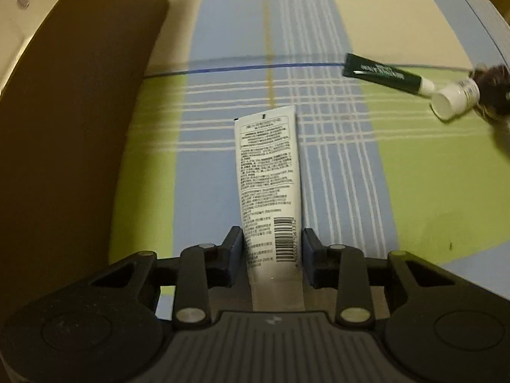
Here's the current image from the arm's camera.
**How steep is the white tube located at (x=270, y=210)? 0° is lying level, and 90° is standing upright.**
3°

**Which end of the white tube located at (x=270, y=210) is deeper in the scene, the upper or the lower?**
upper

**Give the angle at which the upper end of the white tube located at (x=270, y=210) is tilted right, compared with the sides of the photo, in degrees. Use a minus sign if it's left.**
-3

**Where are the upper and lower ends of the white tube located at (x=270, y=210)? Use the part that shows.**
(x=264, y=107) and (x=276, y=312)

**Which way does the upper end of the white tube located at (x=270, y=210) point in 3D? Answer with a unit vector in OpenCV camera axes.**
[-0.03, -0.94, 0.33]

